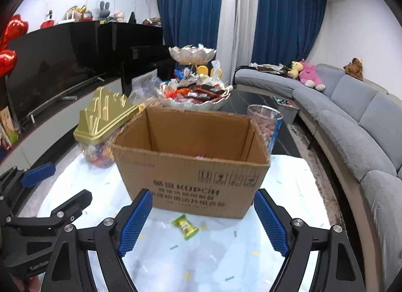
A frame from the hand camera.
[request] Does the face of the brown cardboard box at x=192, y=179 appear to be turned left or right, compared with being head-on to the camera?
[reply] Left.
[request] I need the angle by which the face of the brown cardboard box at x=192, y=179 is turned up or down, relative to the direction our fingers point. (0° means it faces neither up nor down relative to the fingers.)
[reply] Down by 22 degrees.
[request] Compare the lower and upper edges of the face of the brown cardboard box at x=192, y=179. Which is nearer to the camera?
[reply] Upper.
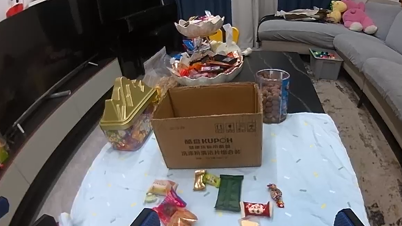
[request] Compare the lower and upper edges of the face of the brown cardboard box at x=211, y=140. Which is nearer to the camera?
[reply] Upper.
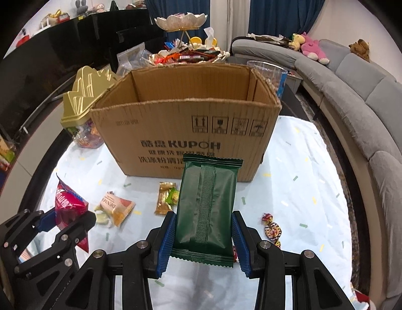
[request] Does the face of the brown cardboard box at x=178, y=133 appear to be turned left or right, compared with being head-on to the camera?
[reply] Left.
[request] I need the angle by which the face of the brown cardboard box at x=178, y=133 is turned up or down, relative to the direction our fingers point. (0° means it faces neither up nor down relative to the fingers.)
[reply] Down by 42 degrees.
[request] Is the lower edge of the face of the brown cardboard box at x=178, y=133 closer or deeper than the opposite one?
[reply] Deeper.
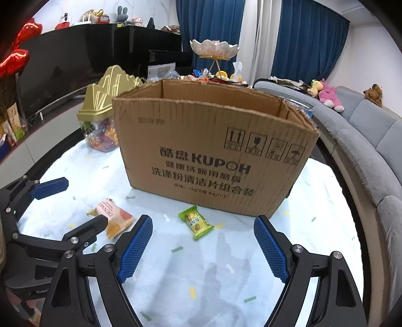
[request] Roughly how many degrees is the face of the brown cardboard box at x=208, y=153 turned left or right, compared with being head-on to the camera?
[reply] Left by 14 degrees.
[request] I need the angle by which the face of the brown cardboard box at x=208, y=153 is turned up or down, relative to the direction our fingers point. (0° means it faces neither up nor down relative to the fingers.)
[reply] Down by 27 degrees.
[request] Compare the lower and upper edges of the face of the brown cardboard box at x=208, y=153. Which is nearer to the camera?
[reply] Upper.
